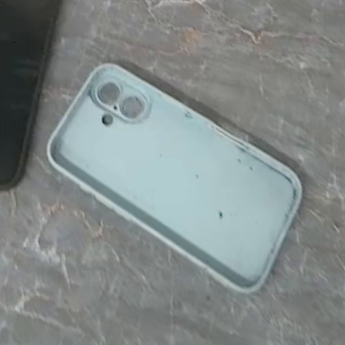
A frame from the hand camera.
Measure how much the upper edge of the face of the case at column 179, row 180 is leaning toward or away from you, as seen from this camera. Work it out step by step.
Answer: Normal (right, down, forward): x=0.00, y=-0.26, z=-0.97
Result: 15° away
